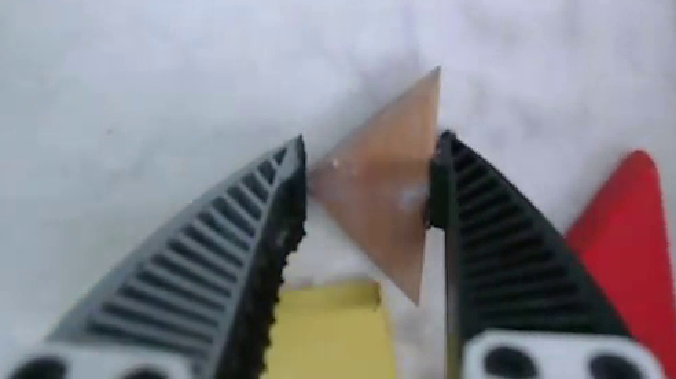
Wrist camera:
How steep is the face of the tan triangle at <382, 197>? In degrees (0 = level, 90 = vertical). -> 8 degrees
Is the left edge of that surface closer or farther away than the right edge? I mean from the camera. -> closer
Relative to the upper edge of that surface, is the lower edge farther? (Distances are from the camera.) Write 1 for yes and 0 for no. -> 1
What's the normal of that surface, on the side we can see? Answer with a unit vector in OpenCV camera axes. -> (0.07, 0.45, -0.89)
